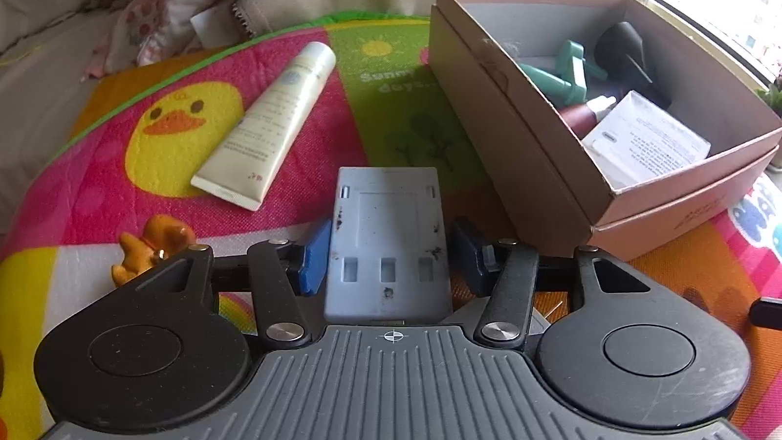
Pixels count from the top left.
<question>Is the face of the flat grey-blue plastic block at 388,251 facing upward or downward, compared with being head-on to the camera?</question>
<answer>Upward.</answer>
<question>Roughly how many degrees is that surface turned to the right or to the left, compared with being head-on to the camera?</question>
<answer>0 degrees.</answer>
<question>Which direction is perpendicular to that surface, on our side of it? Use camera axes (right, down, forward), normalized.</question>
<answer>(0.01, -0.54, -0.84)</answer>
